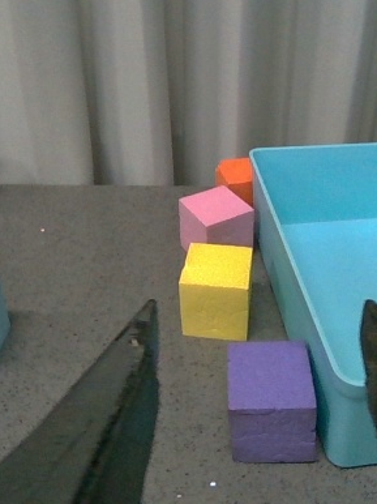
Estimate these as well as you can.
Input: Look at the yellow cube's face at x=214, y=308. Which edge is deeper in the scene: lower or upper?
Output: Lower
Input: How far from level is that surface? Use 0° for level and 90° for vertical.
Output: 89°
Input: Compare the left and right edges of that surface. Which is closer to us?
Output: Right
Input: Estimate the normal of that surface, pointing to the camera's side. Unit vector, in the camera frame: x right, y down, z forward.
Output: [-0.18, 0.61, -0.77]
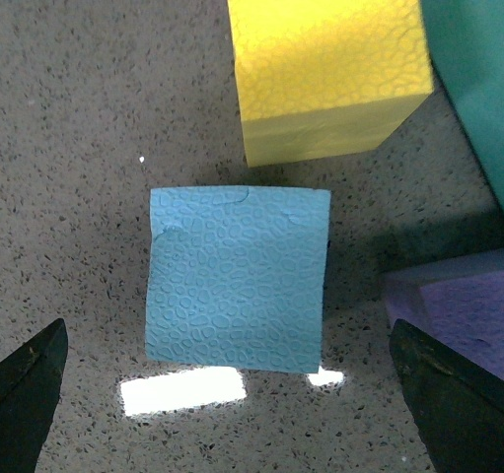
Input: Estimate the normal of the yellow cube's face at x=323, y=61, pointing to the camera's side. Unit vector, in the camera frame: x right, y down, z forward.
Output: [0.00, -0.03, -1.00]
